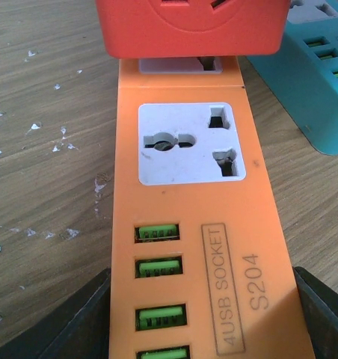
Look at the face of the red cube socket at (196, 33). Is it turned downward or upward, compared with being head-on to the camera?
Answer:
down
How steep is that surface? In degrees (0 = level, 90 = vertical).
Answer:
82°
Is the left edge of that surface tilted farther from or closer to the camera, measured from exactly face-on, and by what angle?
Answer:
closer by 4°
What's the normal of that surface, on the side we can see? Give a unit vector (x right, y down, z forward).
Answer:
x=0.01, y=0.78, z=-0.62
